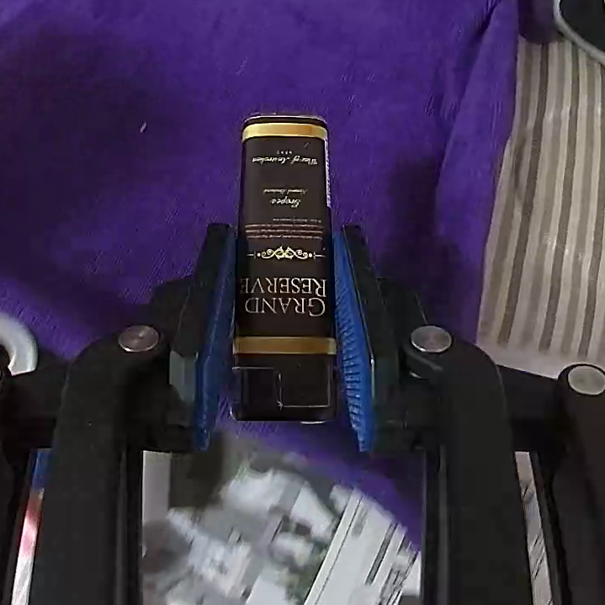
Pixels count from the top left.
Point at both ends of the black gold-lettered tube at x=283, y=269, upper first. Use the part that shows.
x=283, y=116 and x=283, y=421
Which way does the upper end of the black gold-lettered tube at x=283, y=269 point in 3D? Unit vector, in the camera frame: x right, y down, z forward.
x=-0.01, y=-0.98, z=0.21
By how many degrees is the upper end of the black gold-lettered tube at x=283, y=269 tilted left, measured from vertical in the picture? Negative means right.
0
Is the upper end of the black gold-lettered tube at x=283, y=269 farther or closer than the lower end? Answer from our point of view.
farther
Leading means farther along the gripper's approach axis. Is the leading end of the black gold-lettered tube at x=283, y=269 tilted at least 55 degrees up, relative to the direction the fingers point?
no
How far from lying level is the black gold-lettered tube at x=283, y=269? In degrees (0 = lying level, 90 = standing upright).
1 degree
